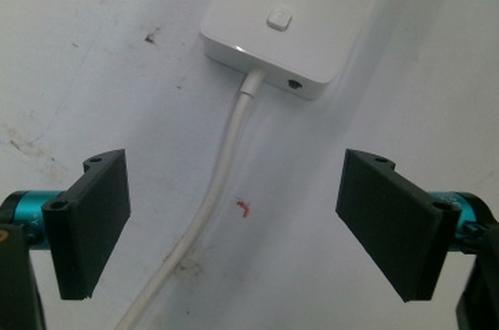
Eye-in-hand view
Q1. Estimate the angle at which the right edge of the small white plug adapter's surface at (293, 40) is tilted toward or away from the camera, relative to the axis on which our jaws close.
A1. 6 degrees toward the camera

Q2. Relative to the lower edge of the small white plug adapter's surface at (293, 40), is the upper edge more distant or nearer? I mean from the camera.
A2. More distant

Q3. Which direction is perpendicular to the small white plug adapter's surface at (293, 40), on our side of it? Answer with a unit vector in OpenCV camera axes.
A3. x=0.03, y=-0.10, z=-1.00

